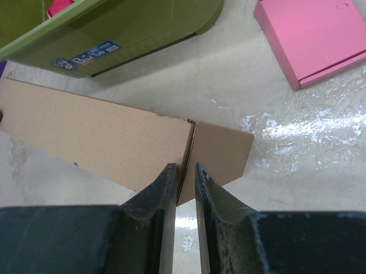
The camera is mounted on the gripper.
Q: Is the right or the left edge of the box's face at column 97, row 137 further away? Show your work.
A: Normal (right, down, forward): x=-0.47, y=-0.11, z=-0.88
Result: Left
